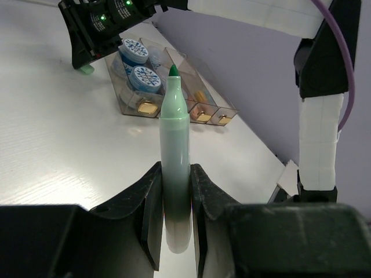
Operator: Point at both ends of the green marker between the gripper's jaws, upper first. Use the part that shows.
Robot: (171, 65) and (178, 253)
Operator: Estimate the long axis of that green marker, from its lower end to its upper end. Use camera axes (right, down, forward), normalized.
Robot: (-0.02, -0.97, -0.22)
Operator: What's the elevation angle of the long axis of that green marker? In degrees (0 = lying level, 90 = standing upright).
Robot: 45 degrees.
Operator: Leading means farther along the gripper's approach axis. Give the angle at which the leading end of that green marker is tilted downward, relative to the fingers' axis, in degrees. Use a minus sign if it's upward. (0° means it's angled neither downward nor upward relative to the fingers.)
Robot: -53
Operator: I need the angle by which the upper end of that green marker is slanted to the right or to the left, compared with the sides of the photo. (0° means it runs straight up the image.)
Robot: Left by 2 degrees.
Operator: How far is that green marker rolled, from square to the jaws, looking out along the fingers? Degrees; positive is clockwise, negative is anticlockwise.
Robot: -1
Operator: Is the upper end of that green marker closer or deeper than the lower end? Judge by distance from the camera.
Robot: Closer.
